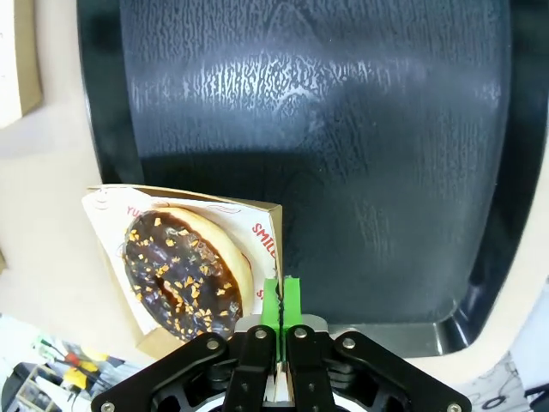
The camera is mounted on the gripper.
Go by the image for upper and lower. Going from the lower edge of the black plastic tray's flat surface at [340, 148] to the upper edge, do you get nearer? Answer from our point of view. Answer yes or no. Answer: Yes
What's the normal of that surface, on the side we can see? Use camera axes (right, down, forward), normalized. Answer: [-0.14, 0.44, -0.89]
